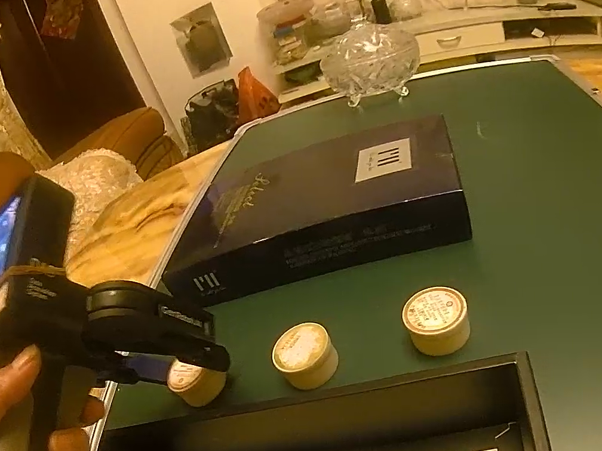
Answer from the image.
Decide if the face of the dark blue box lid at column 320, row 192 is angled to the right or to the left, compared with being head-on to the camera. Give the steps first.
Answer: Normal (right, down, forward): (-0.39, -0.78, -0.49)
Result: left
